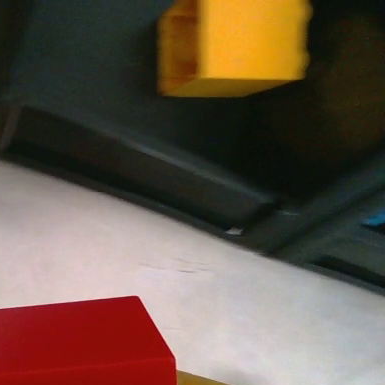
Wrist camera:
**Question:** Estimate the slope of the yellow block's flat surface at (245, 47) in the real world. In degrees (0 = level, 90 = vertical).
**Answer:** 1°

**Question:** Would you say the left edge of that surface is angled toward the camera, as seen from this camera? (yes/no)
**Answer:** yes

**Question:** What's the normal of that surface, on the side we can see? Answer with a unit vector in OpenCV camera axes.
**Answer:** [0.52, 0.02, -0.86]

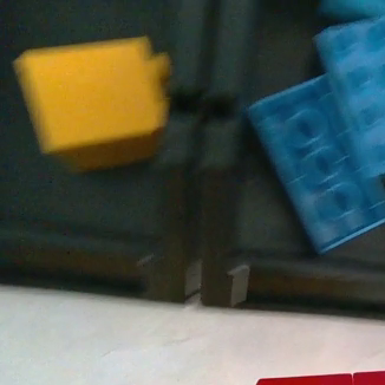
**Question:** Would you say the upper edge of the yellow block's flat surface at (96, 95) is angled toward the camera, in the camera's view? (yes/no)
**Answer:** no

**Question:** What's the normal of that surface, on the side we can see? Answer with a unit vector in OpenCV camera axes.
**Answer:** [-0.06, -0.21, -0.98]

